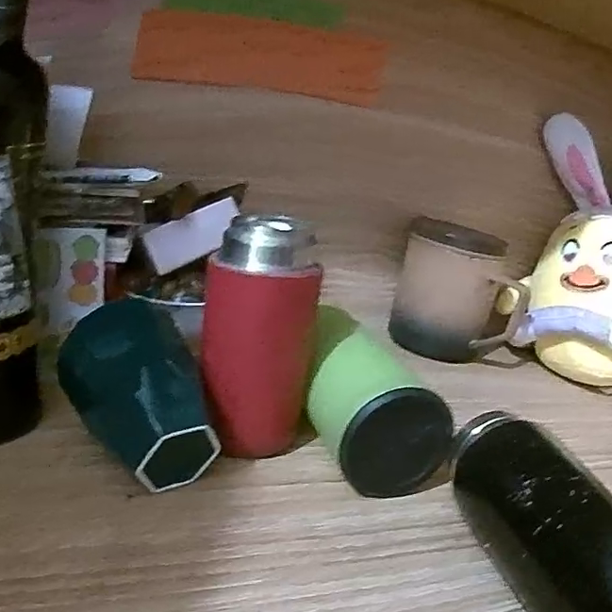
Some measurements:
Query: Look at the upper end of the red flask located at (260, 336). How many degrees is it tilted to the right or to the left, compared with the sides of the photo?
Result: 4° right
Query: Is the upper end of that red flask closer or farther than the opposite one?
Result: closer
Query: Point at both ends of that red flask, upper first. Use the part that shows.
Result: (271, 215) and (253, 458)
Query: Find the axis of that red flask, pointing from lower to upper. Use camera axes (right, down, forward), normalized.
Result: (0.09, -0.96, -0.26)
